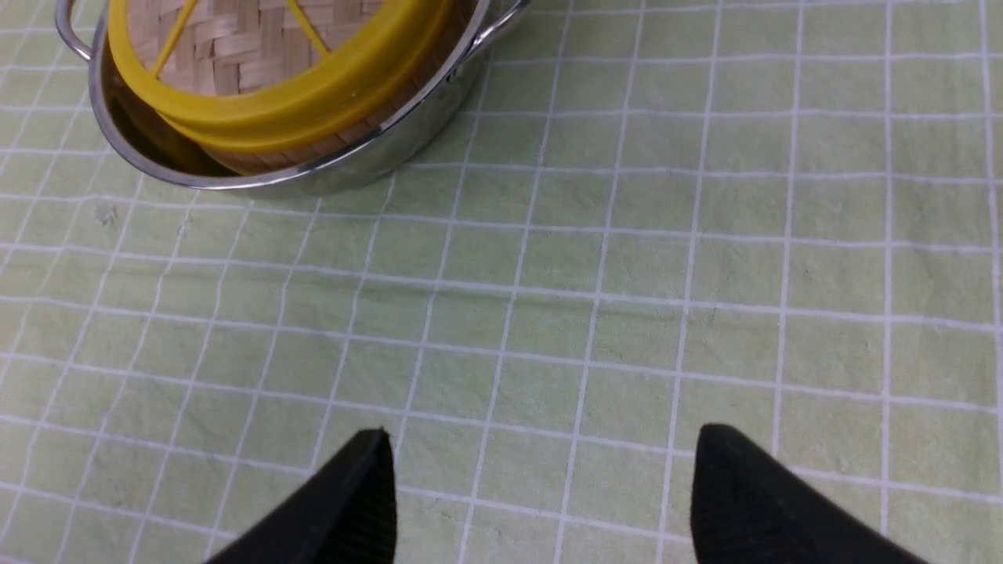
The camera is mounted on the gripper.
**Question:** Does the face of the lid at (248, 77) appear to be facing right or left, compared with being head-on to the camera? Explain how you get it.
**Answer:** Normal (right, down, forward): [-0.25, -0.33, -0.91]
Result: Left

